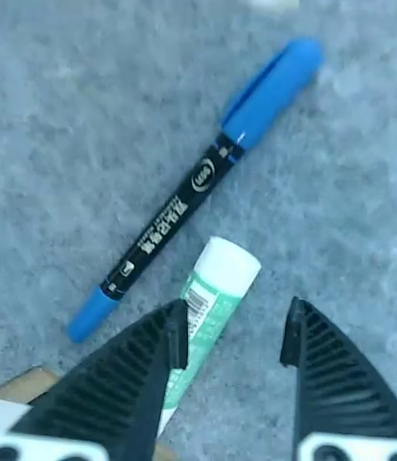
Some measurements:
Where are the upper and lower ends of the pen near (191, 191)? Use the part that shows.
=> (312, 37) and (72, 340)
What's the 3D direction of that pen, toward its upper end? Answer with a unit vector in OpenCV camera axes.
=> [0.61, -0.75, -0.25]
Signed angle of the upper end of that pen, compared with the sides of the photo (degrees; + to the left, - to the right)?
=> -38
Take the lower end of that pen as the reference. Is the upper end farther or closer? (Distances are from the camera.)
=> Closer.
